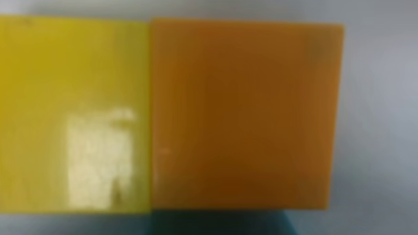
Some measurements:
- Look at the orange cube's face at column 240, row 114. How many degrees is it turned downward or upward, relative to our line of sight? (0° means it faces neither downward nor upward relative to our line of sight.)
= Downward by 3°
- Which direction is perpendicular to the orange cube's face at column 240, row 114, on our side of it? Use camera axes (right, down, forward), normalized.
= (0.06, 0.06, -1.00)
